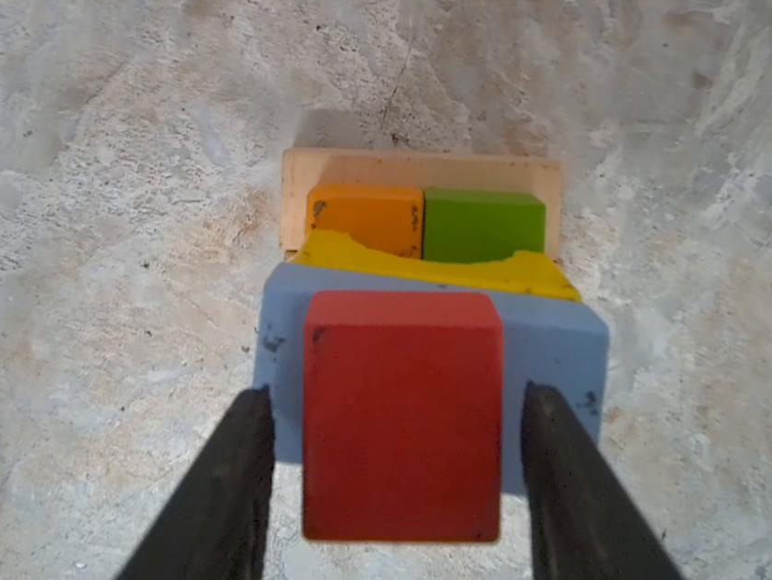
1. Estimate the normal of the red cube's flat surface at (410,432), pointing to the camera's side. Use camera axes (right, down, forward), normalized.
x=-0.04, y=0.30, z=-0.95
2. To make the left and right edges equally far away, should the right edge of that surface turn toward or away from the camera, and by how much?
0°.
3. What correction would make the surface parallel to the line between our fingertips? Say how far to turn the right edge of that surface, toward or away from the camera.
Turn it away from the camera by 2°.
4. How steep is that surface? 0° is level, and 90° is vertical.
2°.
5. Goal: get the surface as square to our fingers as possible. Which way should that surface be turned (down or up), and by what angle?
Turn it down by 27°.
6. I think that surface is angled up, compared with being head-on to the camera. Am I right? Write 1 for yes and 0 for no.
0
